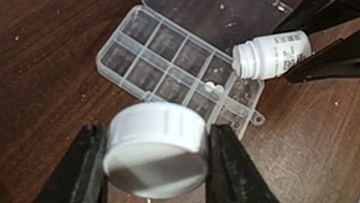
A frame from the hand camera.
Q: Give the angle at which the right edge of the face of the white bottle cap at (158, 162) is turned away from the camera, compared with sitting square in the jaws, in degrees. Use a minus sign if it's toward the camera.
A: -2
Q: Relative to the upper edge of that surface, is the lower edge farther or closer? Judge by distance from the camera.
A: farther
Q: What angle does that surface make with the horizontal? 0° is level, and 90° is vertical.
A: 60 degrees
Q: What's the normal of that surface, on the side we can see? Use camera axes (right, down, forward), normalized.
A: [0.02, 0.68, -0.73]
